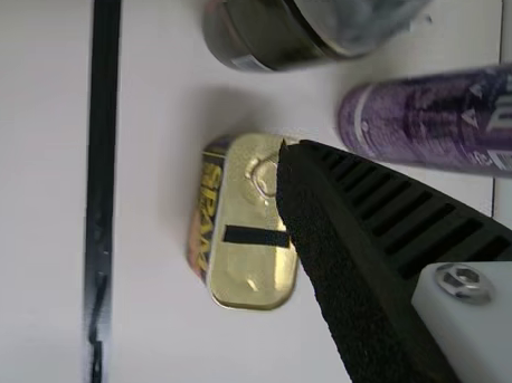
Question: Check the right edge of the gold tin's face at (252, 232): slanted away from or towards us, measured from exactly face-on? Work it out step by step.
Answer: Normal (right, down, forward): [0.39, 0.12, -0.91]
Result: away

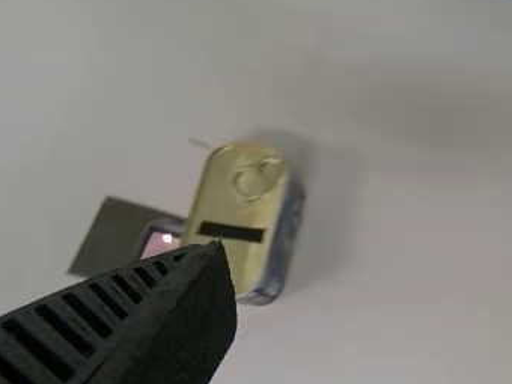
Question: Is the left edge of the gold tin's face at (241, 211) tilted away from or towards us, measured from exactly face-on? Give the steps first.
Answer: Normal (right, down, forward): [-0.34, -0.35, -0.87]
Result: away

